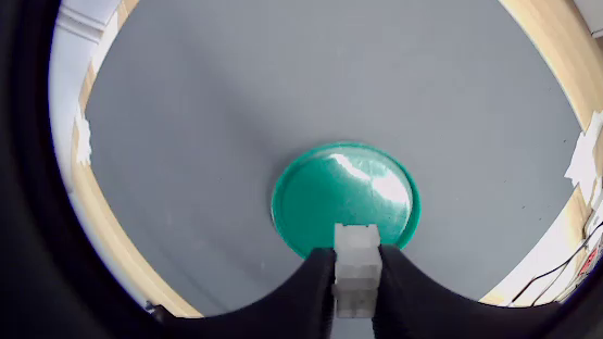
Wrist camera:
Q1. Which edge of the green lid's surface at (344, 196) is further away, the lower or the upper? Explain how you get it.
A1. Normal (right, down, forward): (-0.14, 0.16, -0.98)
Result: The lower edge

